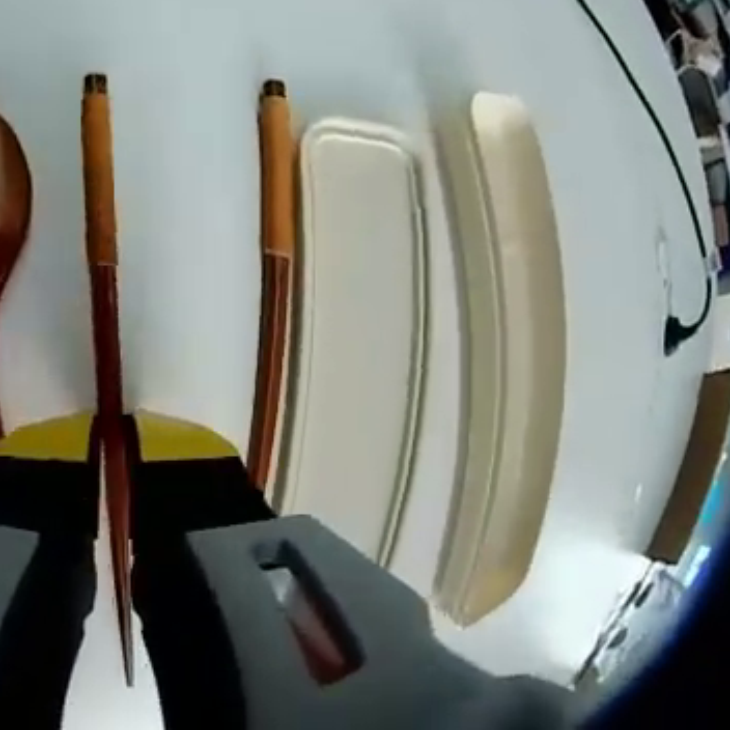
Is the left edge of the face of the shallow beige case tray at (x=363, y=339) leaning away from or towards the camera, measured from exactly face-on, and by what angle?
33° towards
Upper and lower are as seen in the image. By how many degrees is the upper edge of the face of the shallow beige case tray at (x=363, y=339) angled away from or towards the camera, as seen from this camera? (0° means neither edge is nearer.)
3° towards
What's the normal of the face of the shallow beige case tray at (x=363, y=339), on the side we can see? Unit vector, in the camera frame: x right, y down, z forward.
x=0.55, y=0.10, z=-0.83
